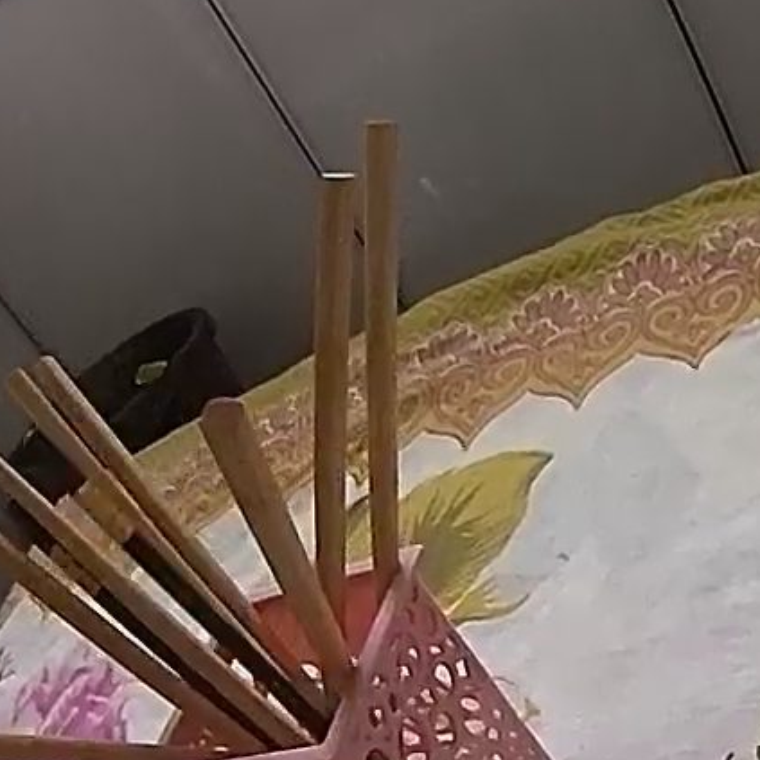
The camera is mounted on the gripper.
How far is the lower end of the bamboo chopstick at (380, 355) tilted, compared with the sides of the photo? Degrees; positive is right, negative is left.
1
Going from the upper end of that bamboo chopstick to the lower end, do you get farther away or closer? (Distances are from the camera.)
Farther away.
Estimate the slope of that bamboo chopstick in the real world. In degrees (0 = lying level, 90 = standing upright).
59 degrees.
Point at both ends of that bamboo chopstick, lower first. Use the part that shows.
(387, 593) and (382, 119)
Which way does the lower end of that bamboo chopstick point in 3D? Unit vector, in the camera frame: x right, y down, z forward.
x=0.03, y=0.97, z=0.26
